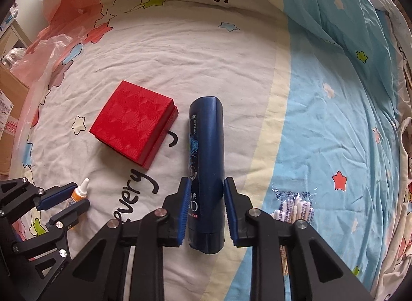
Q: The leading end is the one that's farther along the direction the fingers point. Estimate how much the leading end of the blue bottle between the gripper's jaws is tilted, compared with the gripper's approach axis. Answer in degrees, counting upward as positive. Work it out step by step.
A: Ends: upper (204,96); lower (209,254)
Axis, lower to upper (right, down, forward): [-0.03, -0.99, 0.14]
Fingers: [0.00, -0.31, 0.95]
Result: 64
